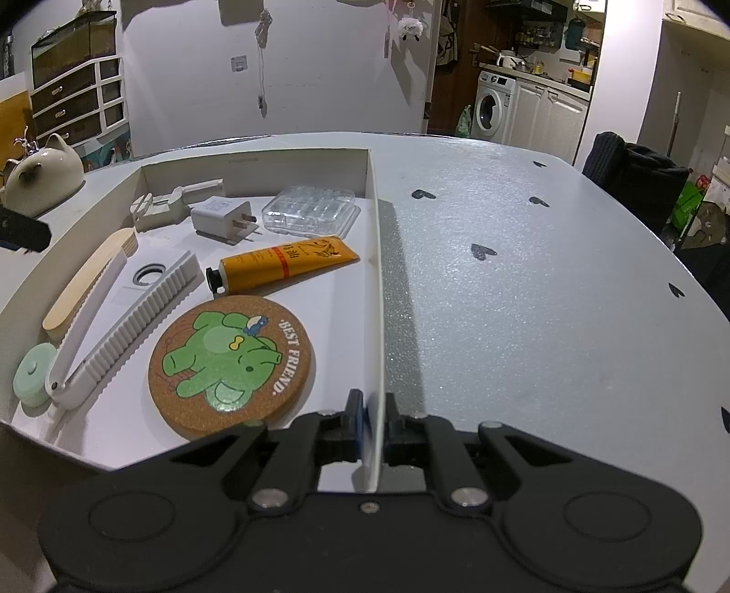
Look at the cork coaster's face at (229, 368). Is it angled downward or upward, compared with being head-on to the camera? Upward.
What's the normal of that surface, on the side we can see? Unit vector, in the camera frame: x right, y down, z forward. (0.05, -0.74, -0.67)
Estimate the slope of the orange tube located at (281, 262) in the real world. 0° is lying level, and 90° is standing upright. 7°.
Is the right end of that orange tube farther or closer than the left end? Farther.
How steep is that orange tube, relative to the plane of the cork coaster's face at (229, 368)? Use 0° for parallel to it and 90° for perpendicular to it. 7°.
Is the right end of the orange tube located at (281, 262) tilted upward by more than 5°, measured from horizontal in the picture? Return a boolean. True
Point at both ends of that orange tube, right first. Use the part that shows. (355, 243) and (208, 284)
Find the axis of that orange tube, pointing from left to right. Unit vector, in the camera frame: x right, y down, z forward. (0.79, -0.28, 0.55)
